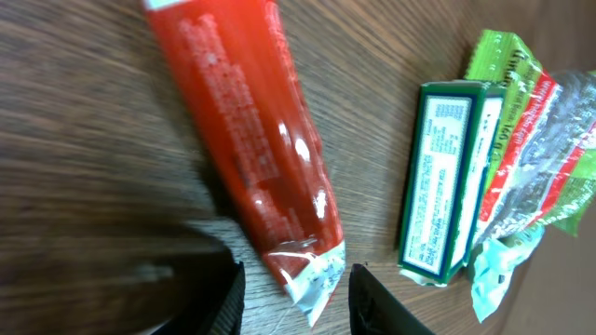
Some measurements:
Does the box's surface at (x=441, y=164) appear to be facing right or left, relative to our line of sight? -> Left.
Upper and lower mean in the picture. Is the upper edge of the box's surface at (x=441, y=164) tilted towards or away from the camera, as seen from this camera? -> Towards the camera.
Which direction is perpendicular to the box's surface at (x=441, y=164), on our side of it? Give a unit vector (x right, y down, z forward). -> [-0.66, 0.21, -0.72]
